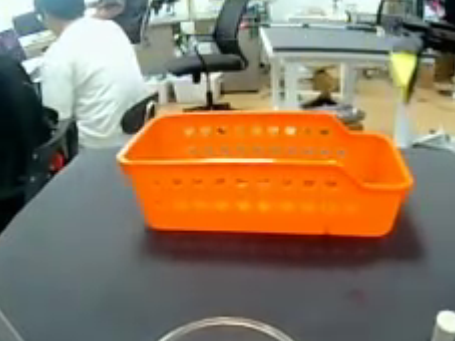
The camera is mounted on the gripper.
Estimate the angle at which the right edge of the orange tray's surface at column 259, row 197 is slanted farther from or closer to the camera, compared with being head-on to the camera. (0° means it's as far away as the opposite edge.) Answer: closer by 7 deg
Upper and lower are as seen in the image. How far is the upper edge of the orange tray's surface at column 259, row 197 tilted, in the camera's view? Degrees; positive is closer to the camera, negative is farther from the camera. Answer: 38
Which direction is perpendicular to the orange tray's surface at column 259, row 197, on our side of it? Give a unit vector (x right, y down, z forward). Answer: [-0.15, 0.56, -0.81]
